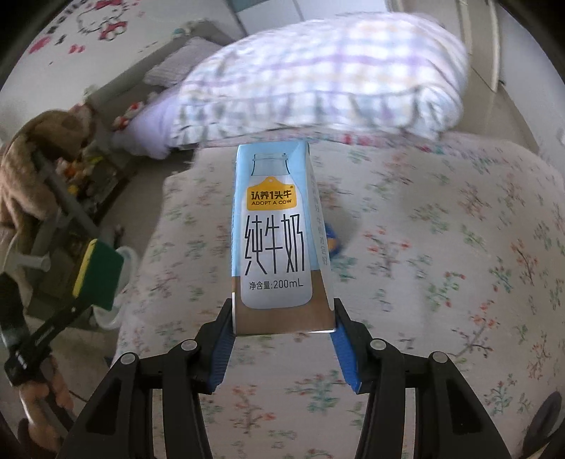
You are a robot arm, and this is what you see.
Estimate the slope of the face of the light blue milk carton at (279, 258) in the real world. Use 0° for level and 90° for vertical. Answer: 19 degrees
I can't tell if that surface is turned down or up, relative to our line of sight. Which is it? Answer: up
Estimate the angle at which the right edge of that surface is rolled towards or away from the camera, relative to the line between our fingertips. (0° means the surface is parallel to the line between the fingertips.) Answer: 1 degree towards
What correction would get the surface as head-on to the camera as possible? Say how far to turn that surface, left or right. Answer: turn it 2 degrees right
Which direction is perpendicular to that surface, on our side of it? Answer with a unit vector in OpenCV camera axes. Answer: (-0.02, -0.42, -0.91)
